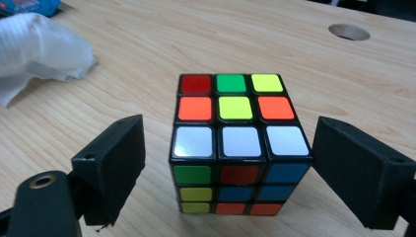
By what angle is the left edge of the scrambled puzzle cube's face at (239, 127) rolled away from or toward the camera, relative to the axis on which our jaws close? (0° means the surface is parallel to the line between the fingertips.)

toward by 1 deg

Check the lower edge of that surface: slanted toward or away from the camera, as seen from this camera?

toward

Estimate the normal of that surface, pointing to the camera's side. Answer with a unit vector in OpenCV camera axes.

[0.03, -0.63, -0.78]

